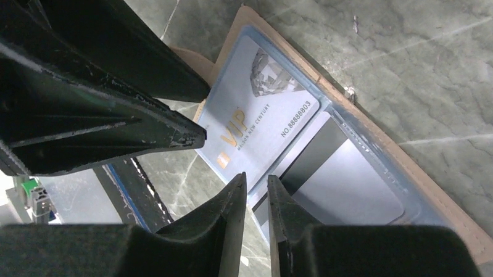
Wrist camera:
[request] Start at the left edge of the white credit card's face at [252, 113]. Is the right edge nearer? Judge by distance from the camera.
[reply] yes
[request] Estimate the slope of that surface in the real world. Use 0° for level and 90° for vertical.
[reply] 4 deg
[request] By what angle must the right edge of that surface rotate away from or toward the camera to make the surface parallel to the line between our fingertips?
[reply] turn it away from the camera by 33 deg
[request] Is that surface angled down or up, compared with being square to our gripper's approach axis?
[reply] up
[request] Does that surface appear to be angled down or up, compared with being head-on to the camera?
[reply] down
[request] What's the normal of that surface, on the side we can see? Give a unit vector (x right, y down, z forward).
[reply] (-0.60, 0.30, -0.74)
